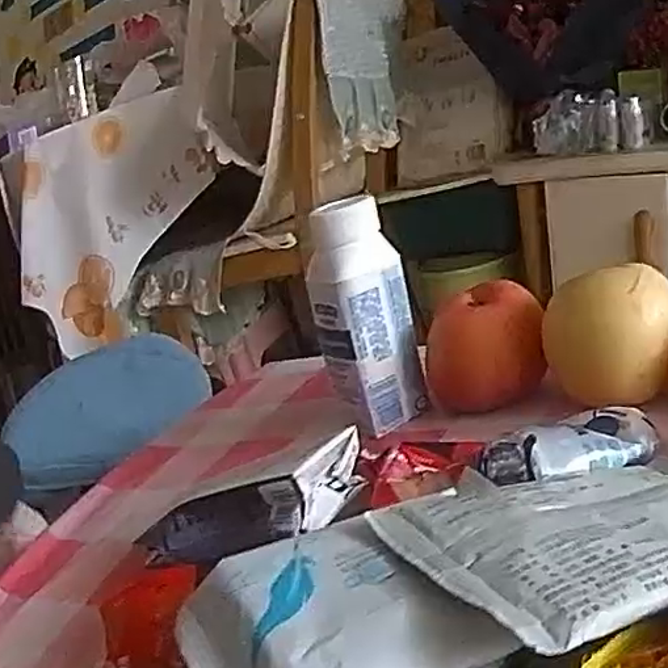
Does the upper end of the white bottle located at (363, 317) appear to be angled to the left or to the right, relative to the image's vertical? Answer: left
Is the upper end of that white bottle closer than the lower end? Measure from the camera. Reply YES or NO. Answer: YES
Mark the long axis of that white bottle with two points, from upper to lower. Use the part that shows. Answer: (342, 200) and (390, 432)
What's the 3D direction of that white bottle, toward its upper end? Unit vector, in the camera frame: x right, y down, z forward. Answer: (-0.25, -0.94, -0.21)
